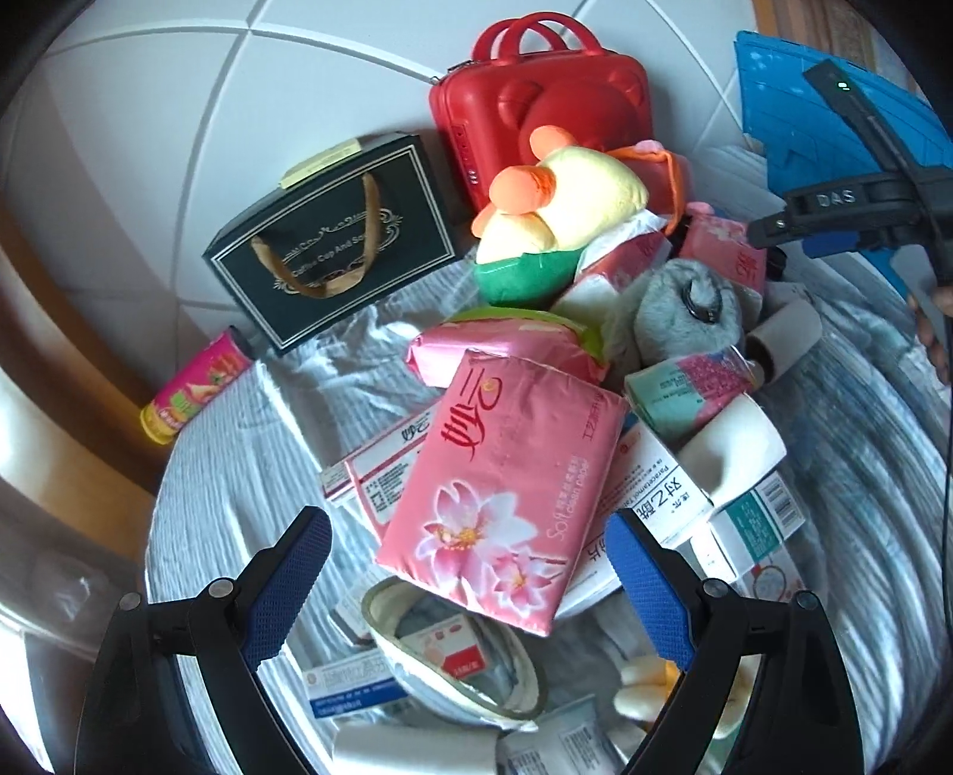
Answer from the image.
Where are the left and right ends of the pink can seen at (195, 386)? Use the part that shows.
(147, 435) and (247, 340)
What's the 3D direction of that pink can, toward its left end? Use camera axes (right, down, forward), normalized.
[-0.80, 0.57, -0.19]
